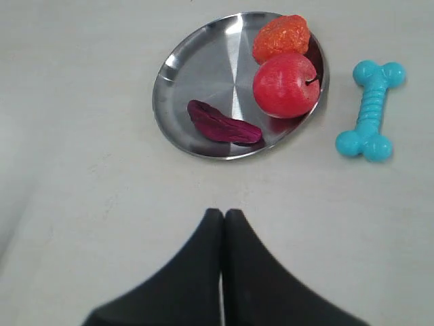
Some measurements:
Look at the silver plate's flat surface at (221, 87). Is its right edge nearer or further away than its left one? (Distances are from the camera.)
nearer
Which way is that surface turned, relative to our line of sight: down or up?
up
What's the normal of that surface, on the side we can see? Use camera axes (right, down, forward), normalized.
[-0.29, -0.41, -0.86]
